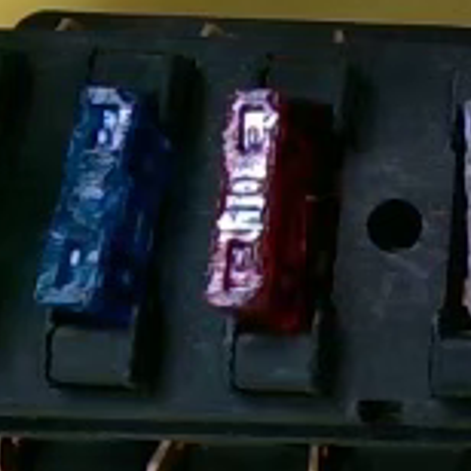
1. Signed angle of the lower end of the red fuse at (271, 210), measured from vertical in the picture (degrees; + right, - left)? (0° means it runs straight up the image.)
-4
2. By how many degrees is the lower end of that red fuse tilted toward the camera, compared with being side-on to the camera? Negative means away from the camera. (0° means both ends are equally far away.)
14
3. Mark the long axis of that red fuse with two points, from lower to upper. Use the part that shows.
(262, 332) and (279, 90)
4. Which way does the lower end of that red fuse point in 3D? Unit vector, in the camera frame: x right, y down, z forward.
(-0.06, 0.97, -0.22)
